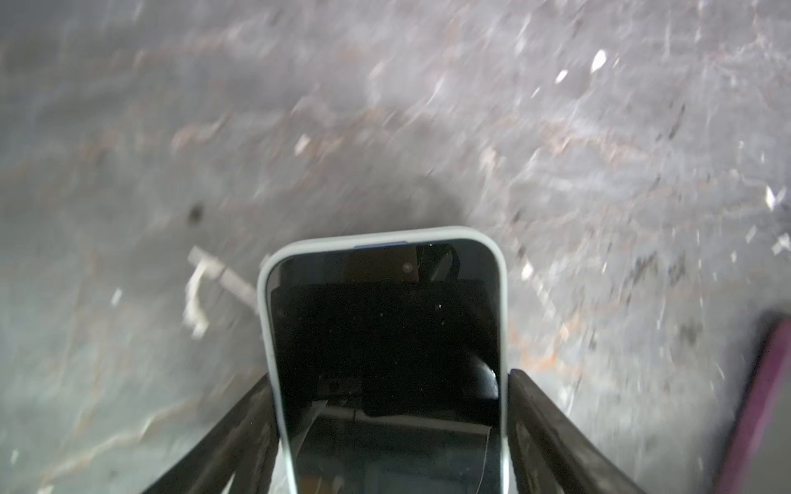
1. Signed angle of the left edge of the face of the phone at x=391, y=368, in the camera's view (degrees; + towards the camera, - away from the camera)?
3
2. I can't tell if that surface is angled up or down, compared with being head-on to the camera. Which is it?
Down.
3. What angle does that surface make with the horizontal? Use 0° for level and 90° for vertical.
9 degrees.
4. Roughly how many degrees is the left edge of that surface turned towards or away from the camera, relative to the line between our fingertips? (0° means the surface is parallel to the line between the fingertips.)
2 degrees towards.
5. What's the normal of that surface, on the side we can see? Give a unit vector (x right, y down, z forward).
x=0.05, y=0.11, z=-0.99
